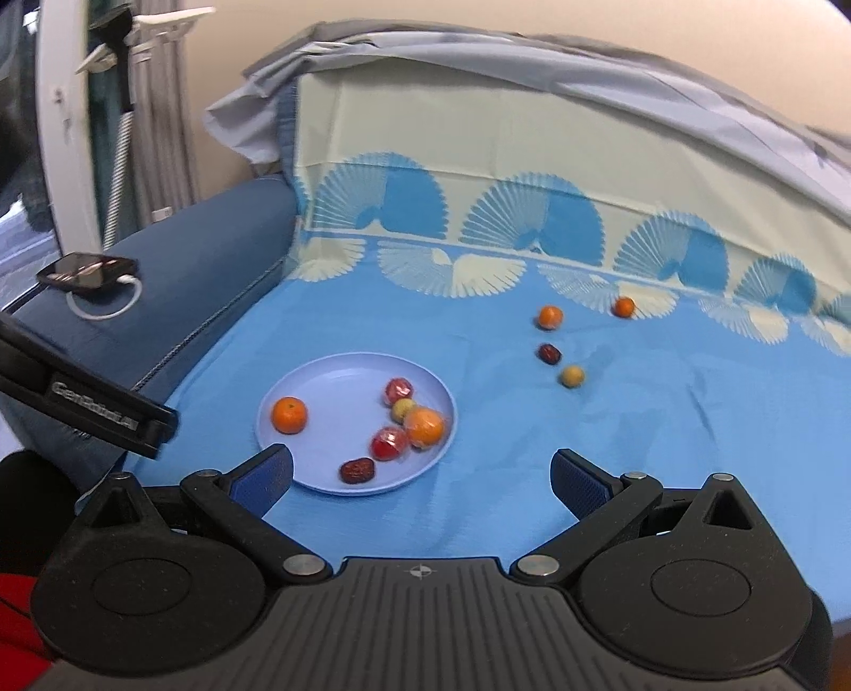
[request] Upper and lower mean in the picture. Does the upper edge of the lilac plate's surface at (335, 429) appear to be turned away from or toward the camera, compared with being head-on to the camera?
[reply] Away from the camera.
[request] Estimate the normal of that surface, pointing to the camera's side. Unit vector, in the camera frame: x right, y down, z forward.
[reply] [0.05, -0.81, -0.59]
